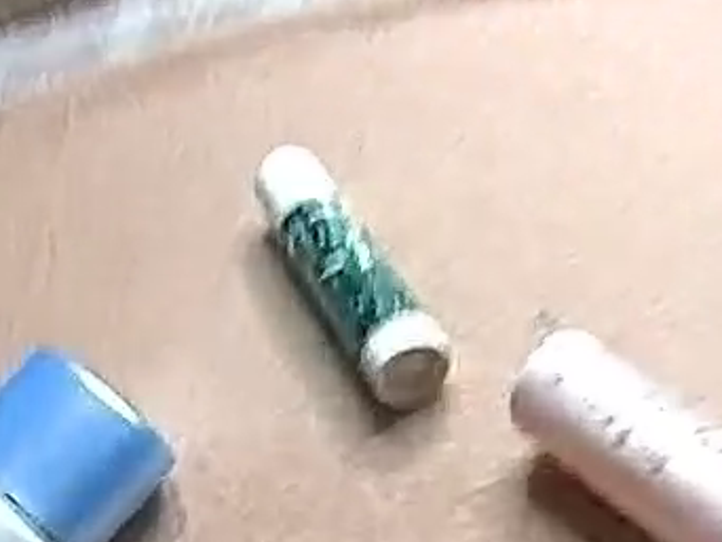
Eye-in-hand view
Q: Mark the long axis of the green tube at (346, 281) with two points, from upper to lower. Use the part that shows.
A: (268, 152) and (422, 412)
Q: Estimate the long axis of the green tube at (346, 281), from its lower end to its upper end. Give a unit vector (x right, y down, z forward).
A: [-0.36, -0.61, 0.71]
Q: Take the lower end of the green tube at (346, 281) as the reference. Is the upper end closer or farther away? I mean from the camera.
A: Farther away.
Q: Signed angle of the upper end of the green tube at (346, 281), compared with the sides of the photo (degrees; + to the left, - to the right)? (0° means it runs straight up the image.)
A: 31
